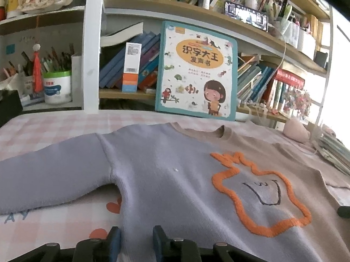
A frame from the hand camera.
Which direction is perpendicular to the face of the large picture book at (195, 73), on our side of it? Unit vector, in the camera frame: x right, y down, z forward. x=0.26, y=0.02, z=-0.97
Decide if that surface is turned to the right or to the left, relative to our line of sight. right
